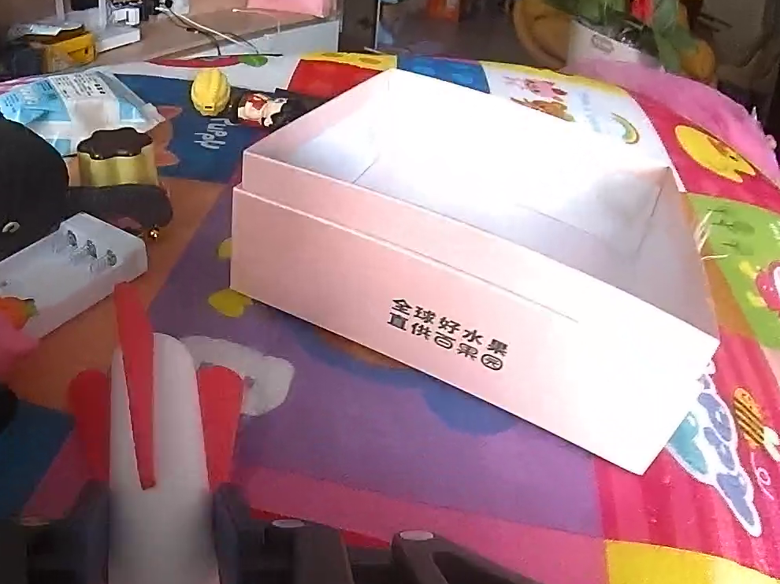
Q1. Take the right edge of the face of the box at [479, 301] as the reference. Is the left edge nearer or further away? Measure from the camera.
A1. further away

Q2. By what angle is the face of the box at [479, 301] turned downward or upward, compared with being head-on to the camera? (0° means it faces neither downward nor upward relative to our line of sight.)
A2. downward by 29°

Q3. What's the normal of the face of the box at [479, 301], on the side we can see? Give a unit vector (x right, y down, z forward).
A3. x=-0.33, y=0.46, z=-0.82

